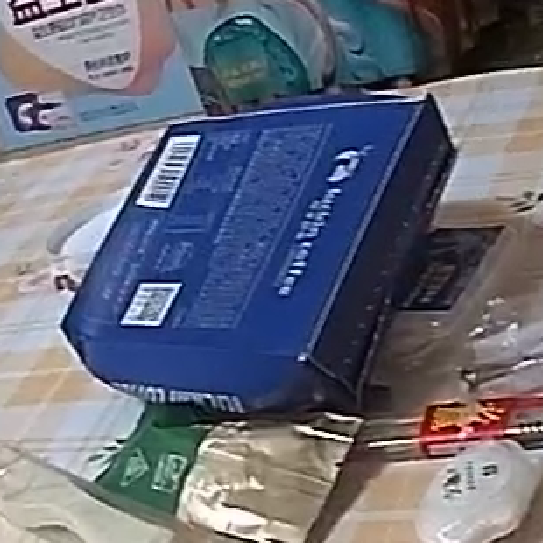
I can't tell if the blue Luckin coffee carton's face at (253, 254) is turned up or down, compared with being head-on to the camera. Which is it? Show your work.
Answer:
Normal (right, down, forward): x=-0.63, y=-0.52, z=-0.57
Result: Up
